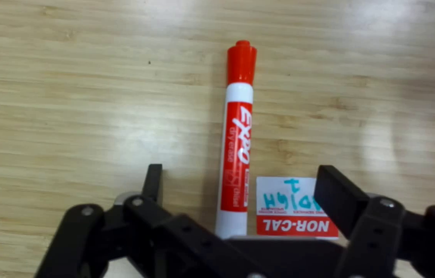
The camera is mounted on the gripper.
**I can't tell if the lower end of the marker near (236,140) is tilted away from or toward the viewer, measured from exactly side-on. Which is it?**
toward

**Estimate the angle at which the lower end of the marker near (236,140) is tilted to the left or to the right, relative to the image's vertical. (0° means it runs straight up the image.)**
4° left

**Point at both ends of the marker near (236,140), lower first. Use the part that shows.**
(229,239) and (243,40)

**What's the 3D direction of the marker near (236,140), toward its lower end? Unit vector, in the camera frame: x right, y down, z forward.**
[-0.08, 0.99, -0.15]

